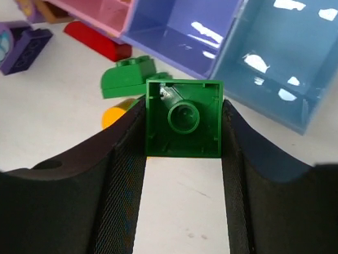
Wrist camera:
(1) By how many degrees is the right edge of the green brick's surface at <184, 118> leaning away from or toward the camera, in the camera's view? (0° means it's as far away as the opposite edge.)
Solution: Toward by 7°
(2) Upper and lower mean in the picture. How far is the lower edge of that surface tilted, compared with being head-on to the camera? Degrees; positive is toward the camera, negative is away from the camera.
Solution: -5
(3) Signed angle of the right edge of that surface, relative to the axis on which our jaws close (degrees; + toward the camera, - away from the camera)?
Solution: 4
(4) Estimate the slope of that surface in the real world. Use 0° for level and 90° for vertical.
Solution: 22°
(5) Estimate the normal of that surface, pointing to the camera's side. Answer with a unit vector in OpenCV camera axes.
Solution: x=-0.16, y=0.11, z=-0.98
